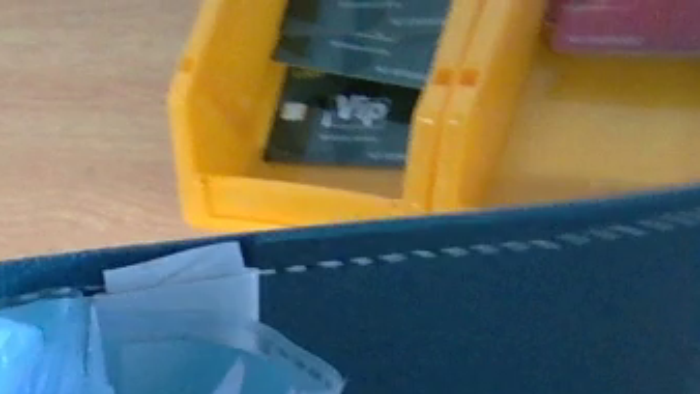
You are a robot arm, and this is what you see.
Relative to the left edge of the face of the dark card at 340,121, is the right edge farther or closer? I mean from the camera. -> Closer
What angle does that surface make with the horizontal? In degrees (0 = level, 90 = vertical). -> 2°
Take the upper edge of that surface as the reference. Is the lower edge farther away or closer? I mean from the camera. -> Closer
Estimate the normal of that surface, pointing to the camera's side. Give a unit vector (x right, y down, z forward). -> x=-0.23, y=-0.36, z=-0.90
